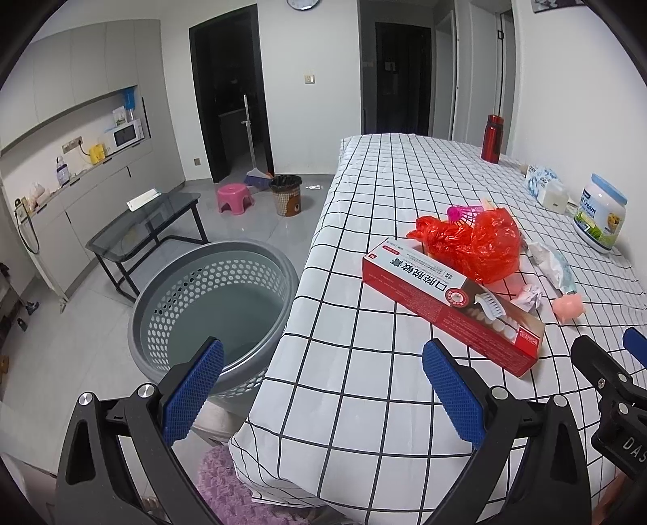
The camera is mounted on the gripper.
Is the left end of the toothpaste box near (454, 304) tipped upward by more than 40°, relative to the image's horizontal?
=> no
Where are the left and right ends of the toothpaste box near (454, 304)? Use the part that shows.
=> (365, 254) and (539, 356)
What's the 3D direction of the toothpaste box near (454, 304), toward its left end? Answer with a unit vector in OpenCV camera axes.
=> x=-0.71, y=-0.43, z=0.56
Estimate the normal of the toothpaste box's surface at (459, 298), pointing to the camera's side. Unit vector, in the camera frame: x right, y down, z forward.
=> x=-0.05, y=-0.76, z=-0.65
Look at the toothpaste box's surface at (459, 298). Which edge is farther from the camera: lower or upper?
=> upper
